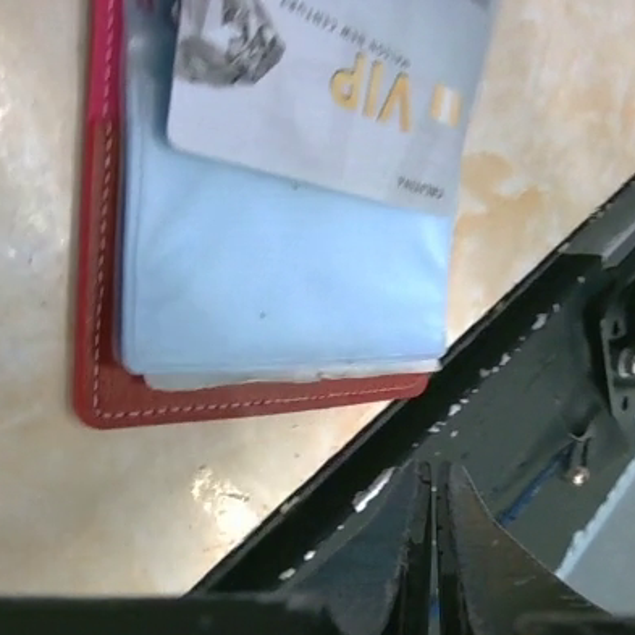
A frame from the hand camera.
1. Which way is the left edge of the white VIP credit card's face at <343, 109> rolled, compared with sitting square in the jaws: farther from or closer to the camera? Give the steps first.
Normal (right, down, forward): x=0.65, y=0.23, z=-0.72
Line between the fingertips: x=0.99, y=0.00, z=-0.16
Result: Closer to the camera.
